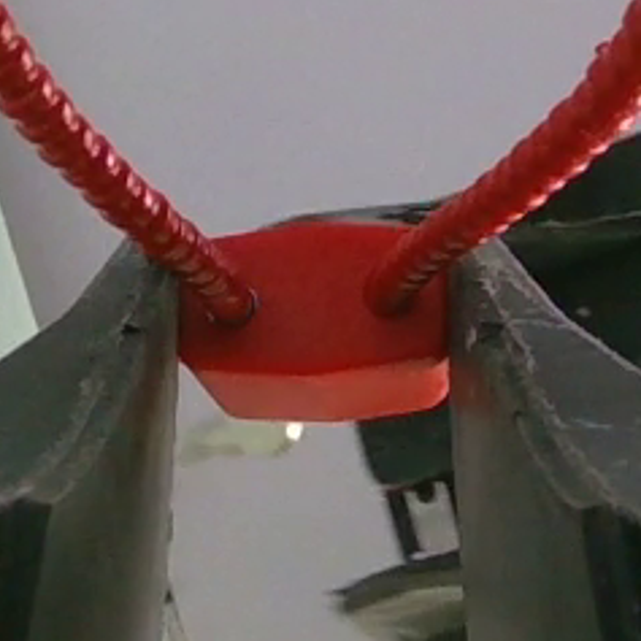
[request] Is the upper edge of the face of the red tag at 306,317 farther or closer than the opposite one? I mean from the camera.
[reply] farther
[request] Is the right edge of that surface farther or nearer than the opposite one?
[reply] nearer
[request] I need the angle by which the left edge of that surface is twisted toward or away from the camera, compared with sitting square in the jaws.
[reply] away from the camera by 7 degrees
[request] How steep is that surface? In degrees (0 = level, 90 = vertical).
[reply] 78 degrees
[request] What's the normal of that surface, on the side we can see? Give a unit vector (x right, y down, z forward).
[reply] x=-0.15, y=-0.35, z=-0.93
